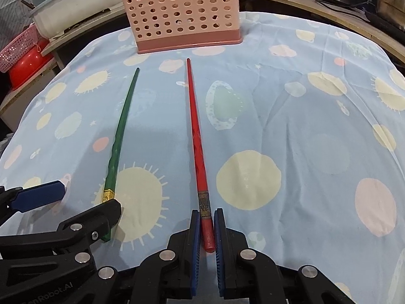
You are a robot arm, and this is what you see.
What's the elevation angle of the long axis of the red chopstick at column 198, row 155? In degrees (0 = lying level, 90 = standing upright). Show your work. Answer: Ends: lower column 210, row 252; upper column 188, row 58
Axis, upper to lower (right, down, forward): [0.10, 0.78, -0.62]
Up: [-0.15, -0.60, -0.79]
Result: 1°
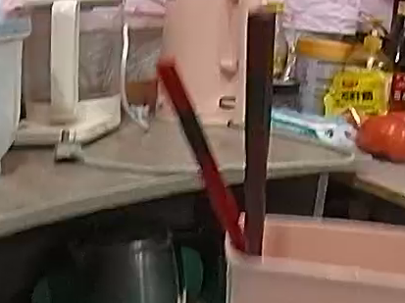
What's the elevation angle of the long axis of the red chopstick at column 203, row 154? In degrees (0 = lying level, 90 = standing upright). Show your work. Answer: Ends: upper column 162, row 58; lower column 242, row 252
Axis, lower to upper (right, down, forward): [-0.35, -0.90, -0.25]
Up: [0.03, -0.97, -0.26]
Result: 68°
